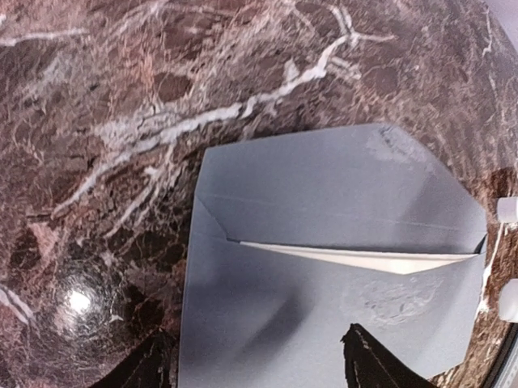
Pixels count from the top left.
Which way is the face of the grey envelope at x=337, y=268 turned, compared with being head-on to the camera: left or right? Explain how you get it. Normal (right, down, forward): [0.30, -0.11, -0.95]
Result: right
